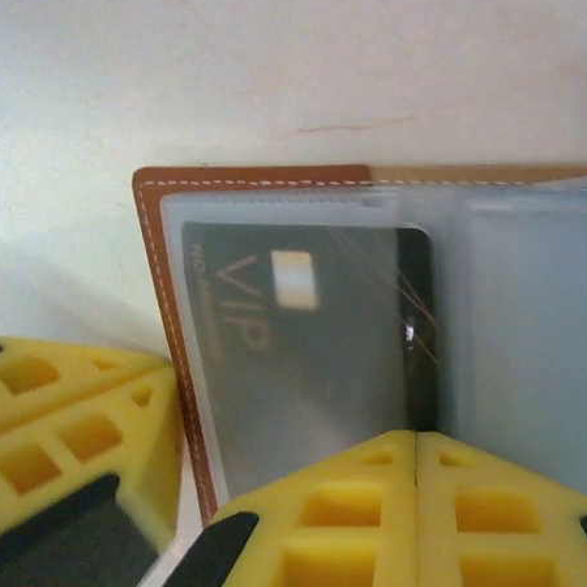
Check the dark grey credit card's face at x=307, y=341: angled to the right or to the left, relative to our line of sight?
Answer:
left
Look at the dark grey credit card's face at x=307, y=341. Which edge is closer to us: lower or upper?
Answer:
upper
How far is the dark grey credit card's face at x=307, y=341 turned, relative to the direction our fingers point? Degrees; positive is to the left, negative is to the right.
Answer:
24
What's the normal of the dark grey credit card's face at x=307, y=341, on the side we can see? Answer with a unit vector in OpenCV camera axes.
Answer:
[-0.59, 0.31, -0.75]
